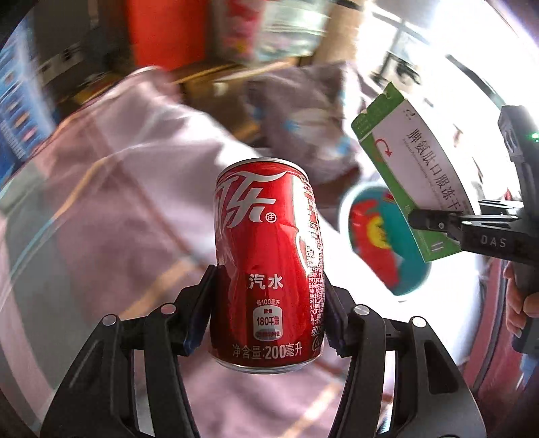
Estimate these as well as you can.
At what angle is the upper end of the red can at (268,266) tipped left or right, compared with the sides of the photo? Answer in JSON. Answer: {"direction": "left", "degrees": 2}
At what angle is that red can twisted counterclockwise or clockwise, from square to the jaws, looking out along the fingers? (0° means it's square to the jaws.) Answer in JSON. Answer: {"direction": "counterclockwise", "degrees": 2}
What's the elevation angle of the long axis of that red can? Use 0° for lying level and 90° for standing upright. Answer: 7°.
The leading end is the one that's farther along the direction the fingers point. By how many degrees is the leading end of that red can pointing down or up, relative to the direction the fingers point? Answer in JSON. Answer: {"direction": "up", "degrees": 54}
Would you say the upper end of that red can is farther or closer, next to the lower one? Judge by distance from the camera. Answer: Farther.
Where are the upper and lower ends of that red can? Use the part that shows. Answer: (264,158) and (272,373)
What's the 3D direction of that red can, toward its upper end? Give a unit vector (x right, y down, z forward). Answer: [-0.04, -0.94, 0.35]
